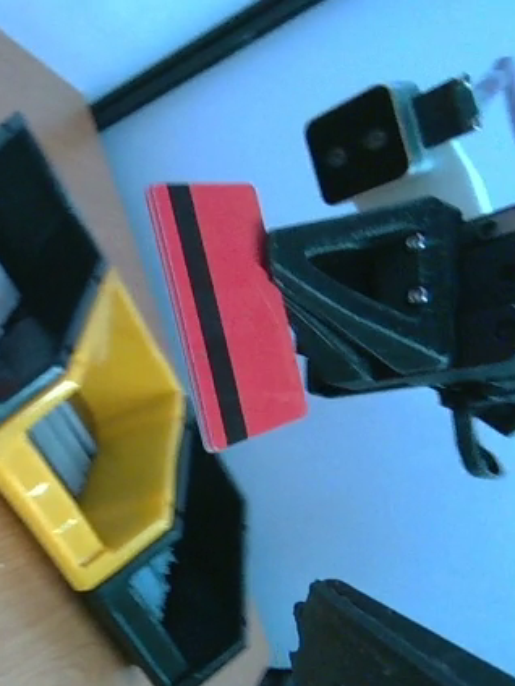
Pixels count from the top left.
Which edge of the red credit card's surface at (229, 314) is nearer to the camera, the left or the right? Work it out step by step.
Normal (right, down, forward): [0.76, -0.19, -0.62]
Result: Left
